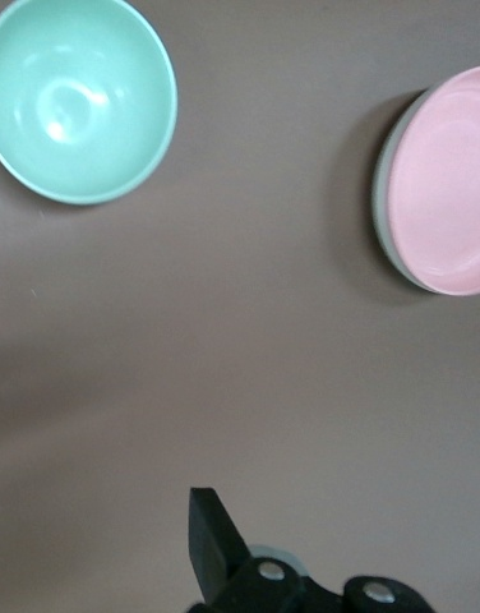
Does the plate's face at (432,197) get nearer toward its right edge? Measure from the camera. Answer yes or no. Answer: No.
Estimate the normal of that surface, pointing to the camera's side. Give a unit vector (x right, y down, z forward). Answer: [0.55, 0.14, -0.82]
